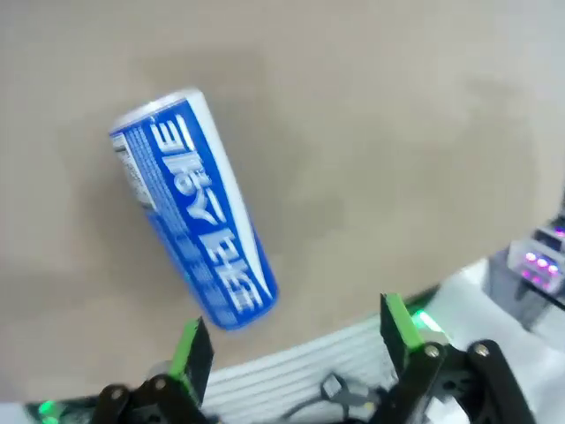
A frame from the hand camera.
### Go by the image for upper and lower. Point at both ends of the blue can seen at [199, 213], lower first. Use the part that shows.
[253, 320] and [150, 102]

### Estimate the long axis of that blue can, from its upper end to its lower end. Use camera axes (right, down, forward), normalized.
x=0.32, y=0.86, z=0.40

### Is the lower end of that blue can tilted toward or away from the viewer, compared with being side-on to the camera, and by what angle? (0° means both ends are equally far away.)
Away by 21°.

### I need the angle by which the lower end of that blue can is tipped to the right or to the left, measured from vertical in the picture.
Right by 25°.

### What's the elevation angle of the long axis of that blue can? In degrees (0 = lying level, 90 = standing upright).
1°.

